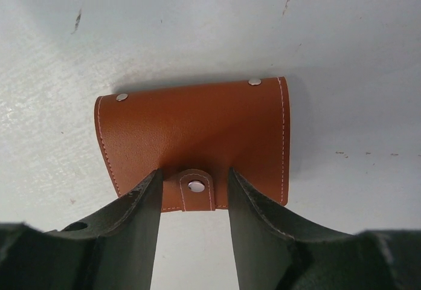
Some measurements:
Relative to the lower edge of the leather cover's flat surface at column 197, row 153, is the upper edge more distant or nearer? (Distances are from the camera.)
Nearer
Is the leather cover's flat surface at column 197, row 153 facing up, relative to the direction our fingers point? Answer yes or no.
Yes
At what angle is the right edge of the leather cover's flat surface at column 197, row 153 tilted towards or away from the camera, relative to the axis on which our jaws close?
Towards by 5°
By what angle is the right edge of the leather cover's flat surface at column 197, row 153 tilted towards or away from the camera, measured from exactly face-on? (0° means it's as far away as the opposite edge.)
Towards by 5°
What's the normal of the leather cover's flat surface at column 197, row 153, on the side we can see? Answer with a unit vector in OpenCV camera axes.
[-0.03, 0.42, -0.91]
